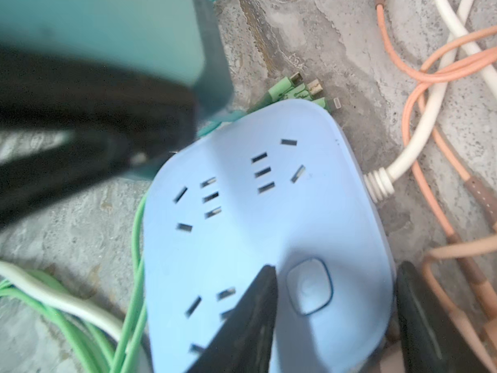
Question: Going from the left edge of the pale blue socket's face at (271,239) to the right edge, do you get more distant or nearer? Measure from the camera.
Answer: Nearer.

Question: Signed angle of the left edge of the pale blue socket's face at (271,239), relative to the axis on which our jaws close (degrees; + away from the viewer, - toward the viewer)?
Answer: 14

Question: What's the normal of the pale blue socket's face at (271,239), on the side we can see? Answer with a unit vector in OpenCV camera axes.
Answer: x=-0.50, y=-0.15, z=-0.85

